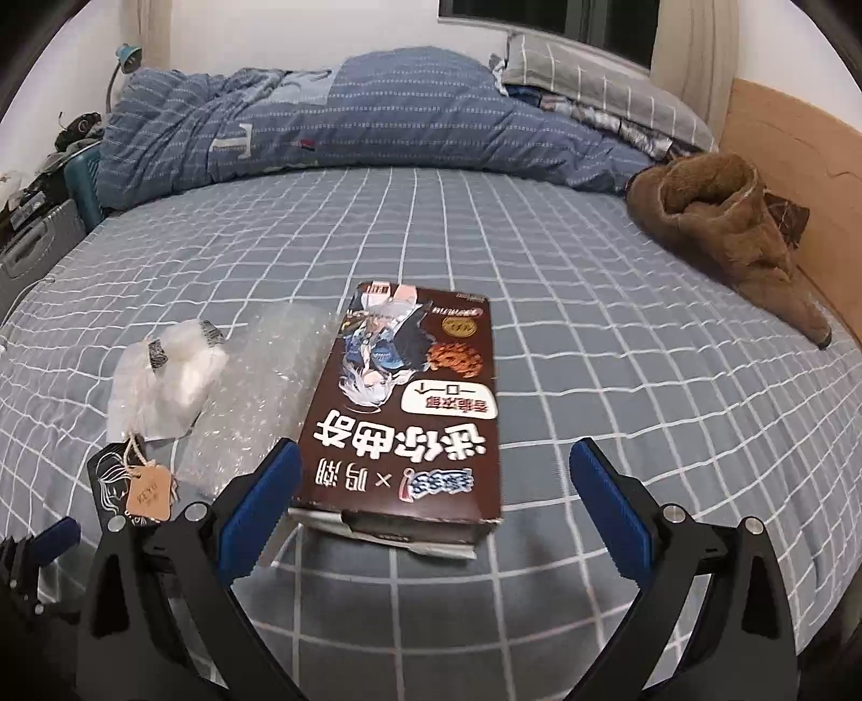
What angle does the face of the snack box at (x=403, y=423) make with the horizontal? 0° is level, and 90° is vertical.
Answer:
2°
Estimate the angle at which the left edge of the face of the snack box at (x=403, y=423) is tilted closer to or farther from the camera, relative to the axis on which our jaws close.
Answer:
3° closer to the camera
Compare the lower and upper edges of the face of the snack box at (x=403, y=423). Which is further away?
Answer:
the upper edge
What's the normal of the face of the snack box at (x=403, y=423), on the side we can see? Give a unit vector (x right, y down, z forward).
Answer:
[0.03, -0.69, -0.72]
